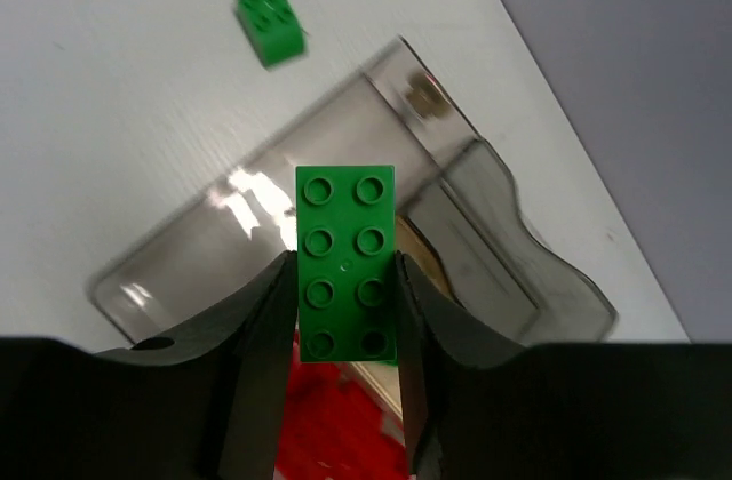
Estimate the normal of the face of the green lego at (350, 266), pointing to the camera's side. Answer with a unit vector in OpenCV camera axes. (0.11, 0.04, -0.99)
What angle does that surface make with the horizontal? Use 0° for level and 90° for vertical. 11 degrees
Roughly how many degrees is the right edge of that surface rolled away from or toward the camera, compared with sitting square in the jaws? away by 7 degrees
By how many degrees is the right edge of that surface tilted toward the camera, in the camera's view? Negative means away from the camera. -5
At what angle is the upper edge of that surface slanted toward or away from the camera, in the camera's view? toward by 5 degrees
